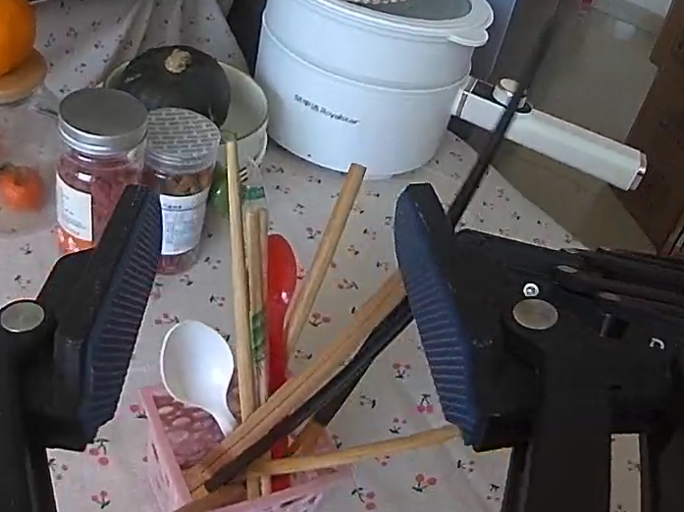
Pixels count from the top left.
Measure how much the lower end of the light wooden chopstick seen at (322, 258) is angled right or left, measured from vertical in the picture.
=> Left by 22°.
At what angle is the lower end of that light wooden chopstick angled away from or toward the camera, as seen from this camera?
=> Away by 1°.
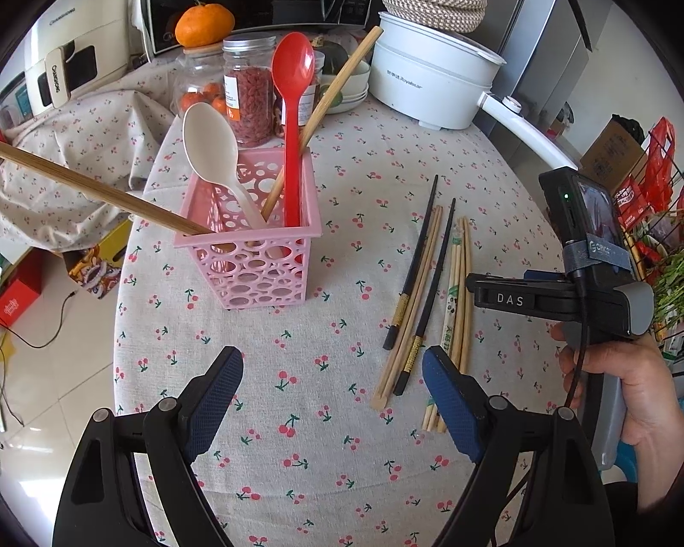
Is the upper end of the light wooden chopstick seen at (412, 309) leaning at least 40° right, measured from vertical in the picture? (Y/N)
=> N
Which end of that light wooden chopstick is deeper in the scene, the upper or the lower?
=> Upper.
